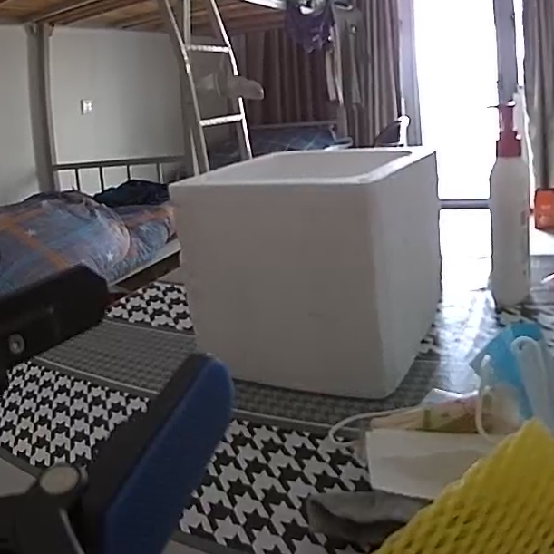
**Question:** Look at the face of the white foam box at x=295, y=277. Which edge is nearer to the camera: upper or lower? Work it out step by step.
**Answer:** Normal (right, down, forward): (-0.49, 0.34, -0.80)
Result: The upper edge.

